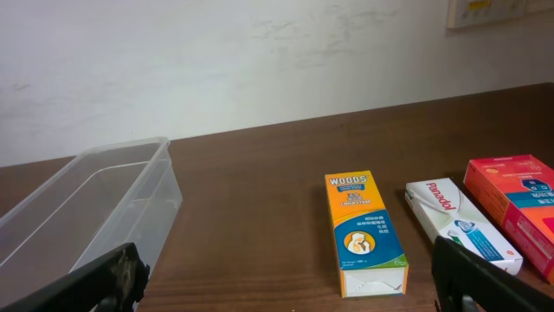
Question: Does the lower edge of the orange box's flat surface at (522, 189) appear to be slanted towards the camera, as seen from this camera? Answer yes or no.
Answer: yes

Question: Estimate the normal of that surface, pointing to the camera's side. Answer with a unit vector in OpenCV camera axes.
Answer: x=-0.16, y=-0.85, z=-0.50

